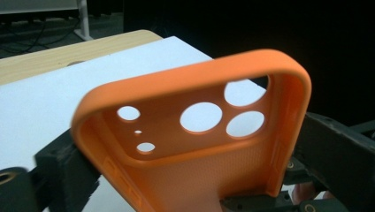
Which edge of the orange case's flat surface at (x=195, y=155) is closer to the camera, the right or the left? left
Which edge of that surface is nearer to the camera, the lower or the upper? upper
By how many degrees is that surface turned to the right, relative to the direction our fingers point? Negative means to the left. 6
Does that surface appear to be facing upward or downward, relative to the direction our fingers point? down
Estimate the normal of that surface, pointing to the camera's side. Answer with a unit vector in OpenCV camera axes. [0.10, 0.60, -0.80]
